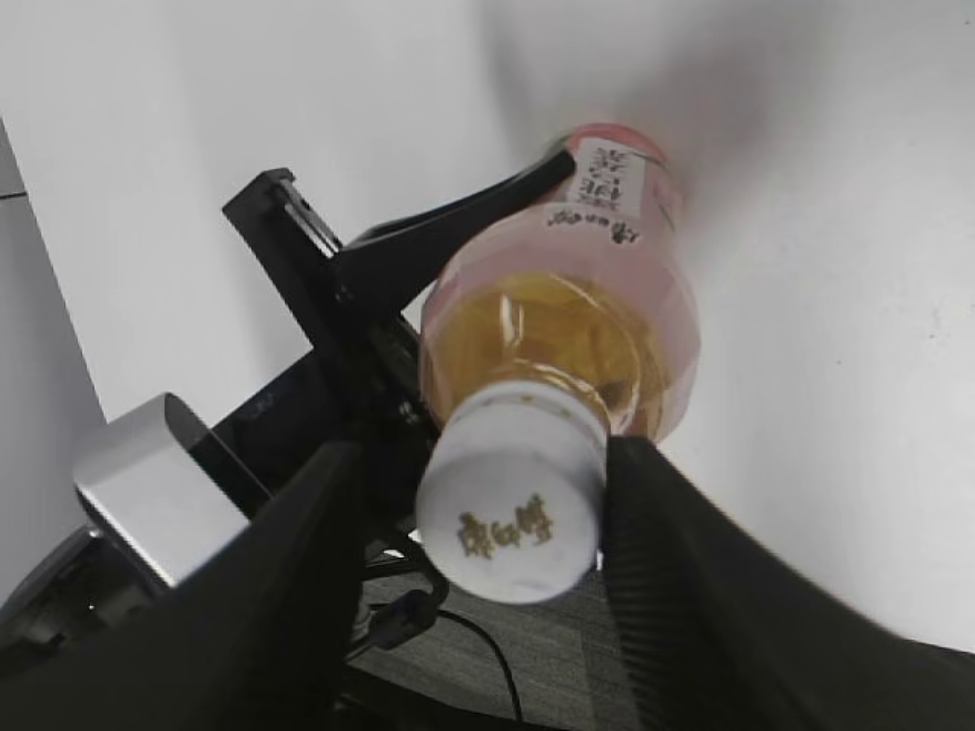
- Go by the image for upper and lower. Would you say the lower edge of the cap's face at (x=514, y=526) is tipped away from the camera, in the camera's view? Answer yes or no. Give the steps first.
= Normal (right, down, forward): (-0.25, 0.20, -0.95)
Result: Yes.
